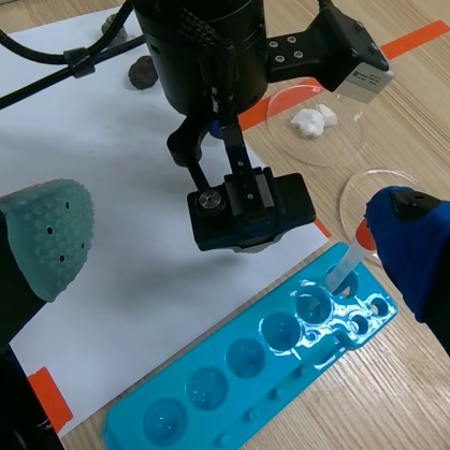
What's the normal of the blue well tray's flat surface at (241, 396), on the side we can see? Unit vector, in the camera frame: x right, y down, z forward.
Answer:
(0.17, -0.34, -0.92)
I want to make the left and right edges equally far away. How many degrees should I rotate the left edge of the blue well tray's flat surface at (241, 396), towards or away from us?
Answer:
turn it away from us by 12 deg
